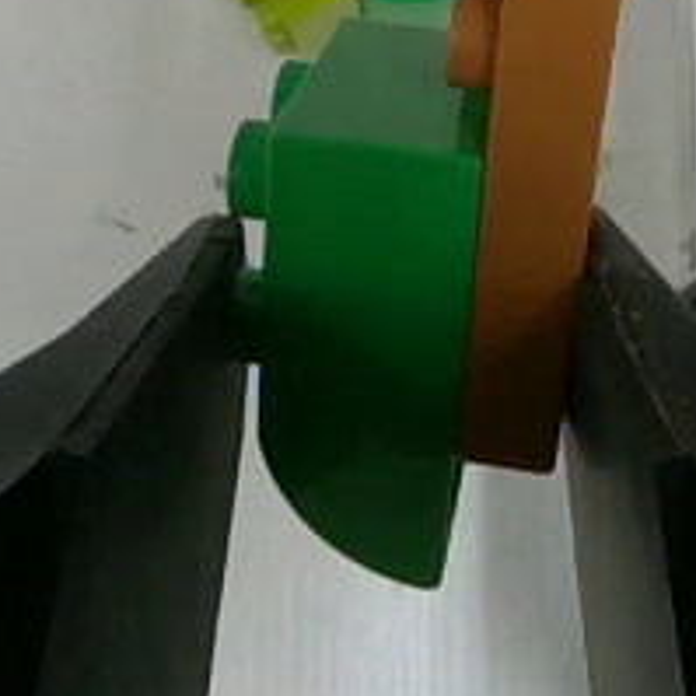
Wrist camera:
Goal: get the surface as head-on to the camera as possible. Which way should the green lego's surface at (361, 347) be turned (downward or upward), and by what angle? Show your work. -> Normal (right, down, forward): x=-0.19, y=0.53, z=-0.83
Result: turn it up by 33°
